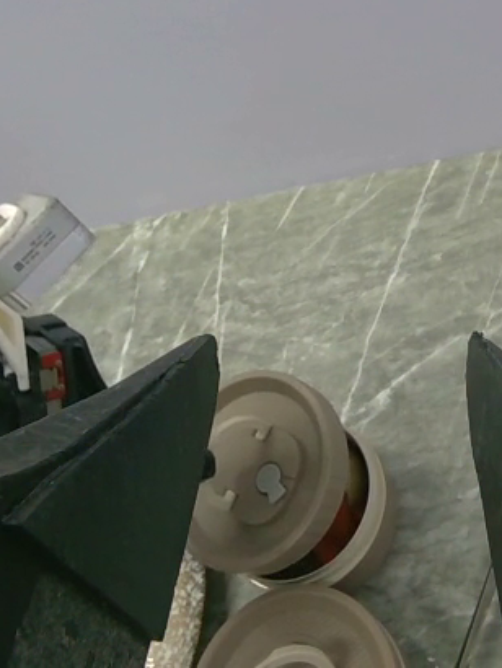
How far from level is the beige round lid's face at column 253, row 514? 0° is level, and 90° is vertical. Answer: 17 degrees
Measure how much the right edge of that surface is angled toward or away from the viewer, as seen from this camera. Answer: 29 degrees toward
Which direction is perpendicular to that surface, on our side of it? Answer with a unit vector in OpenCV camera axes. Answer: [-0.49, -0.29, -0.82]
